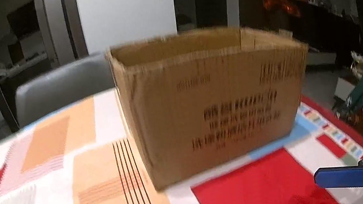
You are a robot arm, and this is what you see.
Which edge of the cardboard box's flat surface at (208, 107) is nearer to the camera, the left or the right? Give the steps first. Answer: Normal (right, down, forward): [0.39, 0.41, -0.82]
Result: left
